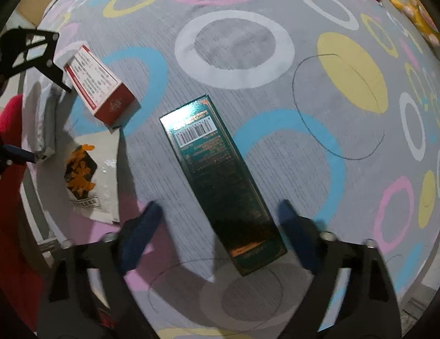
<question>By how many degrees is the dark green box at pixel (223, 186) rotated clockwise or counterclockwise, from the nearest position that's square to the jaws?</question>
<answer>28° counterclockwise</answer>
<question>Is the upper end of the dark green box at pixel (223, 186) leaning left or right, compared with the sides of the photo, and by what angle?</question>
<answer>27° left</answer>
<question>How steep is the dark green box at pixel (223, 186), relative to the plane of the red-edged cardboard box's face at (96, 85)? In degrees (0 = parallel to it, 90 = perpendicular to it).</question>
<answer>0°</answer>
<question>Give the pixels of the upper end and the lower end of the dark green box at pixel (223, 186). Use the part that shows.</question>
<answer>(183, 105) and (264, 265)</answer>
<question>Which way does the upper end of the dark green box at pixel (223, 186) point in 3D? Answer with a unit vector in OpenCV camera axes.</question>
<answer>(-0.45, -0.89, 0.03)</answer>
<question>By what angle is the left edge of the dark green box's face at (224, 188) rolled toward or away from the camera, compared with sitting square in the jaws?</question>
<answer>1° away from the camera</answer>
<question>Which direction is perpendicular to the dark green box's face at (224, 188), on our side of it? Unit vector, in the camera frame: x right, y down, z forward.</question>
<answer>(-0.02, -0.02, -1.00)</answer>
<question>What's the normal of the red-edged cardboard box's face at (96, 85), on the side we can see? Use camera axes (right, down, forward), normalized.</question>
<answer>(0.03, -0.04, -1.00)</answer>
